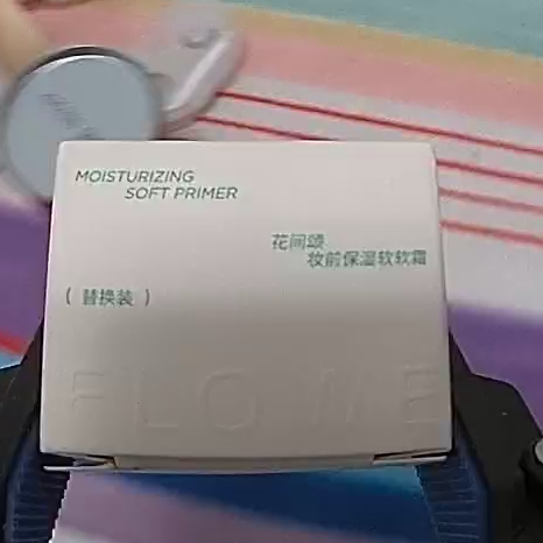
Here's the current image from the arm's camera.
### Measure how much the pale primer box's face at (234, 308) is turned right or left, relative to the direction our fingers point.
2° left

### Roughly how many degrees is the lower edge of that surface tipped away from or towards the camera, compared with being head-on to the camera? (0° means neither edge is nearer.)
5° towards the camera

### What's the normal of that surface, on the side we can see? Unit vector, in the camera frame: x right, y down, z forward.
[0.02, -0.13, -0.99]

